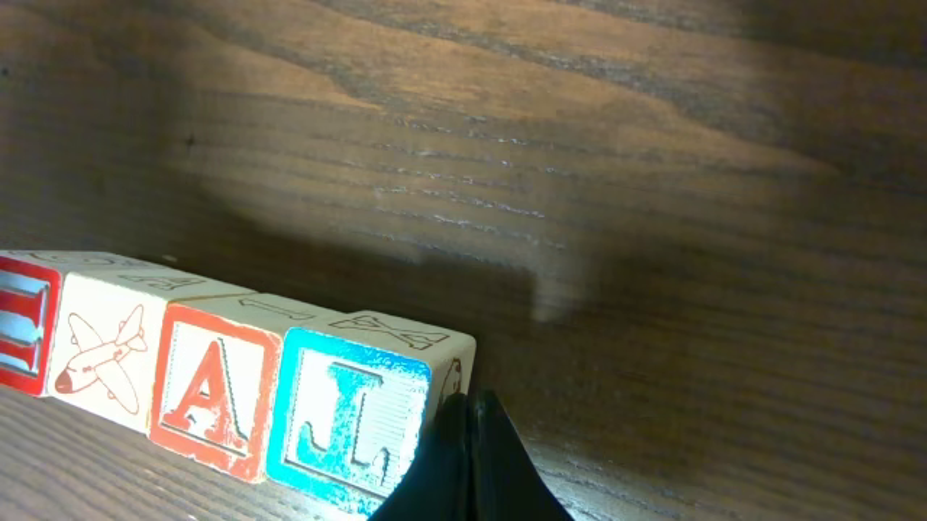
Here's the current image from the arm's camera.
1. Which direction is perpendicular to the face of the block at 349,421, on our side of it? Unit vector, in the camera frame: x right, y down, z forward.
(-0.24, 0.00, -0.97)
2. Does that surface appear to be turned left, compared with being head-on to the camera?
Yes.
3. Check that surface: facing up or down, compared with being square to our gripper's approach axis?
Up.
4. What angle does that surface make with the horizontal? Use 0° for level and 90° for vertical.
3 deg.
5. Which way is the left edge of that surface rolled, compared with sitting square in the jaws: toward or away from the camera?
Away.
